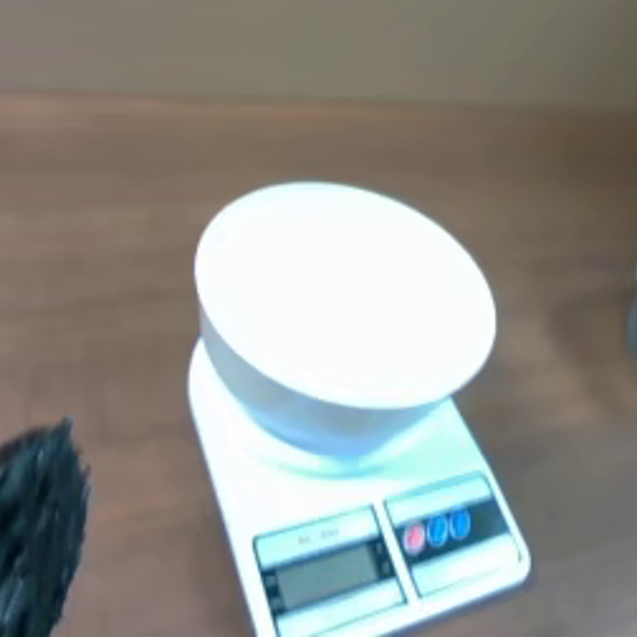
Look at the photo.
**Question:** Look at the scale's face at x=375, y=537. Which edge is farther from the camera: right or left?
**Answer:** right

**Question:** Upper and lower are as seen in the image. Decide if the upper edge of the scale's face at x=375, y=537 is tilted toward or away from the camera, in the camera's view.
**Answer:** away

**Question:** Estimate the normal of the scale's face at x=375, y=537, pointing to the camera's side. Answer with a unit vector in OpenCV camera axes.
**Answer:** (0.25, -0.59, -0.77)

